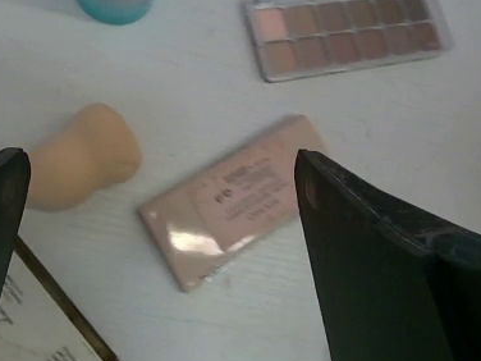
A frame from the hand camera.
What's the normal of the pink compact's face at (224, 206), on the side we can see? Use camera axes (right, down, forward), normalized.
(0.35, -0.15, -0.93)
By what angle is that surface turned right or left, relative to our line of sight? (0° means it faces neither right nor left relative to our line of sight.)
19 deg right
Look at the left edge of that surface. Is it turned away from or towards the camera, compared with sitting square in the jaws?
towards
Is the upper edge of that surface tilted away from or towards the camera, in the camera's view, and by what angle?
6 deg away
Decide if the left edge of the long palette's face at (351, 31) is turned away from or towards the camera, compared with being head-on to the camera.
towards
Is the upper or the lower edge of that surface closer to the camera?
lower
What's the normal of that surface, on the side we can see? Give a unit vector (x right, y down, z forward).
(0.35, -0.15, -0.93)
